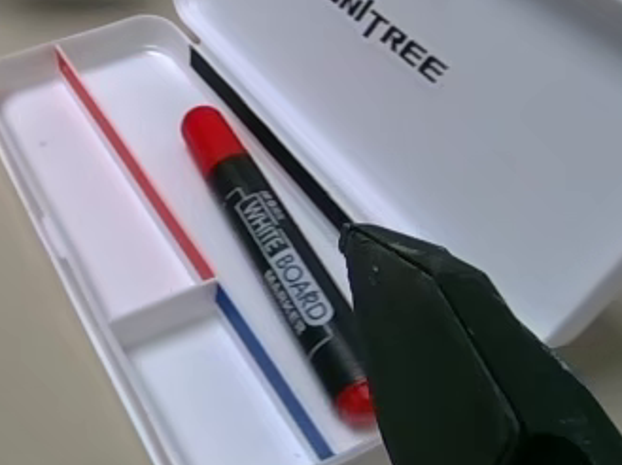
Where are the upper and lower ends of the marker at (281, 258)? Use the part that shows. (194, 108) and (375, 420)
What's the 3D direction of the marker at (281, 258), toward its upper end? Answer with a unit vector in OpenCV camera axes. x=-0.44, y=-0.72, z=0.54
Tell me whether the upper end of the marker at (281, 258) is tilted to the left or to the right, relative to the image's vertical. To the left.
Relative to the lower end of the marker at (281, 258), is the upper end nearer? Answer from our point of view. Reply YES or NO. NO
